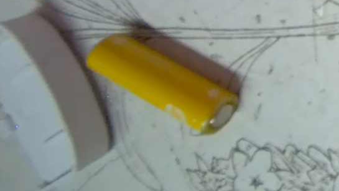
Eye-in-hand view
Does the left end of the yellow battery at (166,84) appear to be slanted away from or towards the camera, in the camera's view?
away

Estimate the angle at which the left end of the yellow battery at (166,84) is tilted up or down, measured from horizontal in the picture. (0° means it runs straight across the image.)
30 degrees up

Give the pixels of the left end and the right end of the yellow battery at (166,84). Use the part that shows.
(97,44) and (227,120)

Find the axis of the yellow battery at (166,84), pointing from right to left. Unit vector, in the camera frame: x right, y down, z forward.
[-0.64, -0.50, 0.59]

